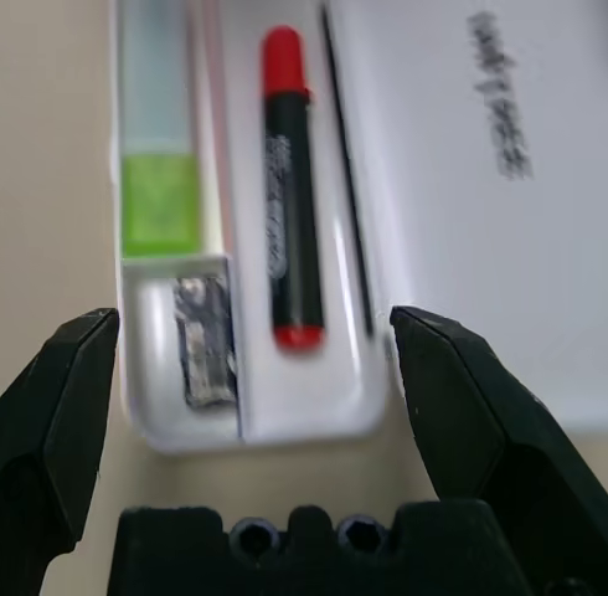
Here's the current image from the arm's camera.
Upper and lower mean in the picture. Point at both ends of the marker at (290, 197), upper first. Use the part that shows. (280, 26) and (299, 351)
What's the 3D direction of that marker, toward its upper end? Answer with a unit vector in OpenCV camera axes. (-0.06, -0.97, 0.22)
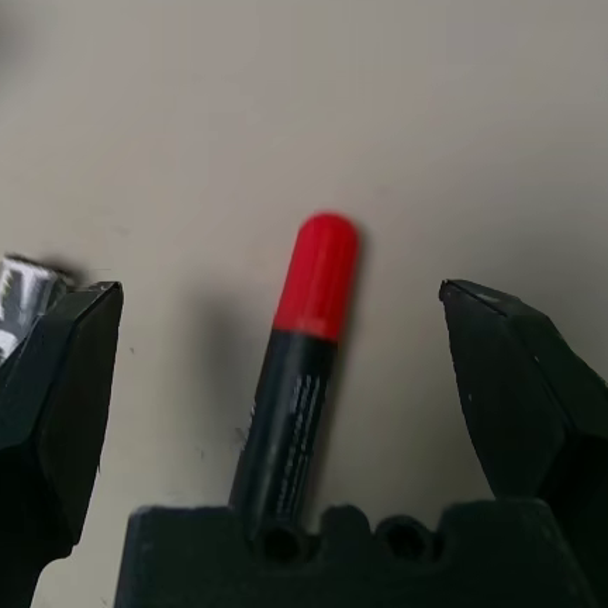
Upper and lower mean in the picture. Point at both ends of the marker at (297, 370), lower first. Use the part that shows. (260, 539) and (332, 213)
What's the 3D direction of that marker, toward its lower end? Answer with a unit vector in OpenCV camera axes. (-0.22, 0.96, -0.18)
